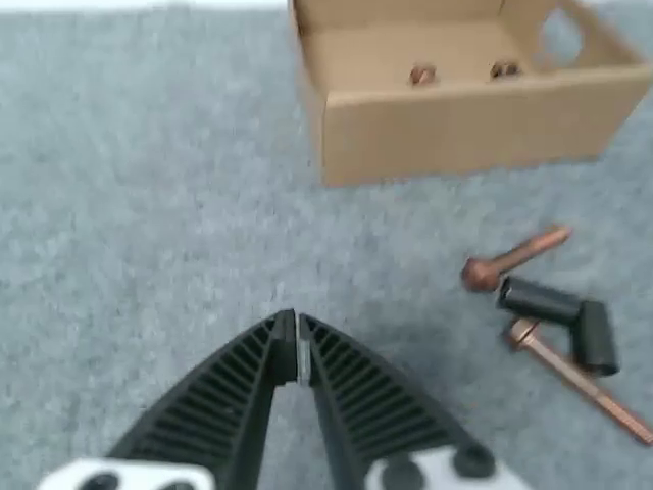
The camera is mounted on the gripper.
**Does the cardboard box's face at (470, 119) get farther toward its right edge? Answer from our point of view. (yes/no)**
yes

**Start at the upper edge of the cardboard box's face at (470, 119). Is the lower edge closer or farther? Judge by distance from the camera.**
farther

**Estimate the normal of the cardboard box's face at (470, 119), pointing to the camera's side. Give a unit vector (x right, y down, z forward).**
[0.15, 0.81, -0.56]

